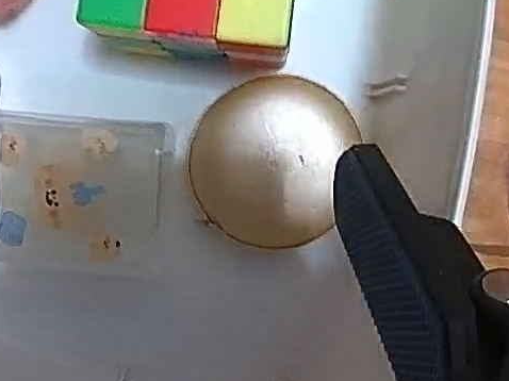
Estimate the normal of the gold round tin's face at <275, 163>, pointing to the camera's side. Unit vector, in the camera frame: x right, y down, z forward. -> [-0.04, 0.07, -1.00]
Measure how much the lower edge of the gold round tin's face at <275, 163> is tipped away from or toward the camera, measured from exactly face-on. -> away from the camera by 2 deg
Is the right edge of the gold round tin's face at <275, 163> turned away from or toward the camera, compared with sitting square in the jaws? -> toward the camera
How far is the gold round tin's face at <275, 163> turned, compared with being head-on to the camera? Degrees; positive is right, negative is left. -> 0
